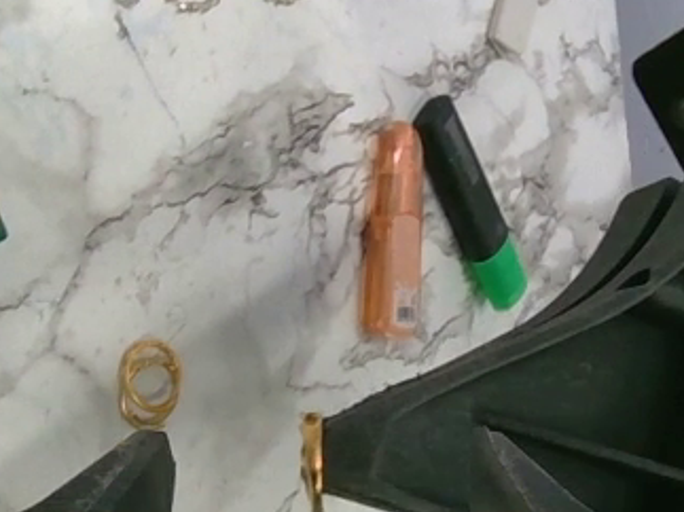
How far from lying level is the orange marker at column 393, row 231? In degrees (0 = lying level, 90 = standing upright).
2 deg
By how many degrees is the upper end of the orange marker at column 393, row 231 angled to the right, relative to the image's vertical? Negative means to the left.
3
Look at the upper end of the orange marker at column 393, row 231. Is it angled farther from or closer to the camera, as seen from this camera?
farther
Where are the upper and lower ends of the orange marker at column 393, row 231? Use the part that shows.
column 399, row 123 and column 387, row 336
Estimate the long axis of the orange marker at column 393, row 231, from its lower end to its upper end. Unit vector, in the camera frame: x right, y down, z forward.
x=0.06, y=-0.99, z=0.12
